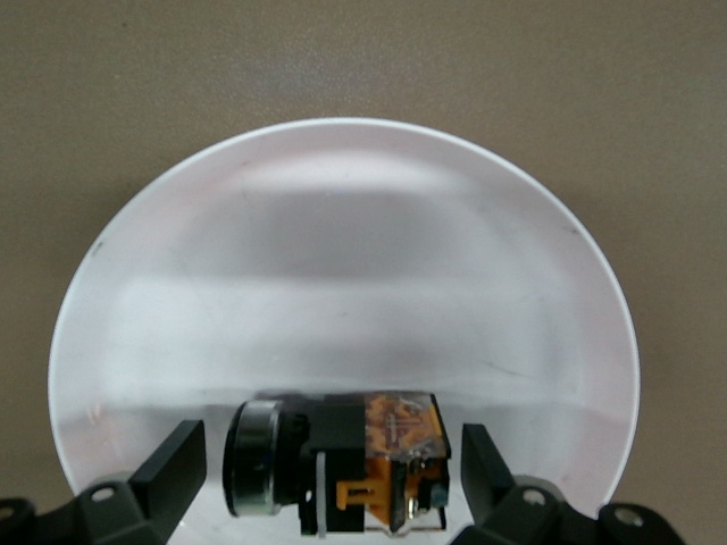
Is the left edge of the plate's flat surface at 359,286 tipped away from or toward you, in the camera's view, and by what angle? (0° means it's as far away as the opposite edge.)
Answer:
1° toward me.
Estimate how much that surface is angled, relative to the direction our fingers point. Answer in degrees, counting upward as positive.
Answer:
-8
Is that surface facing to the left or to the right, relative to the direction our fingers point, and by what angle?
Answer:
1° to the right.
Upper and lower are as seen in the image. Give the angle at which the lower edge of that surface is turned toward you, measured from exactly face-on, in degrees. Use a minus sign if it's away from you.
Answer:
-16
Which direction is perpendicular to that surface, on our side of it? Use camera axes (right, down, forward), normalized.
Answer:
(0.02, 0.24, -0.97)
